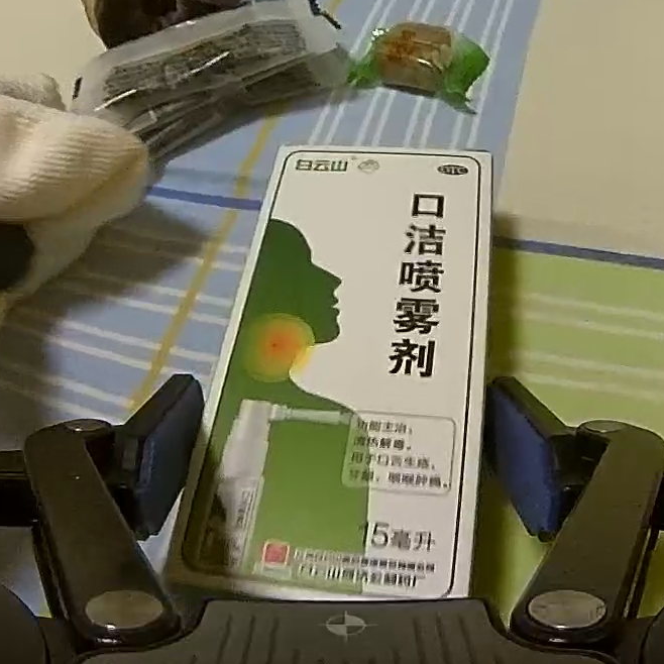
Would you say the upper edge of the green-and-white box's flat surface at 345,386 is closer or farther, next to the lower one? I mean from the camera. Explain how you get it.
Normal (right, down, forward): x=-0.09, y=-0.52, z=-0.85
Result: Farther.
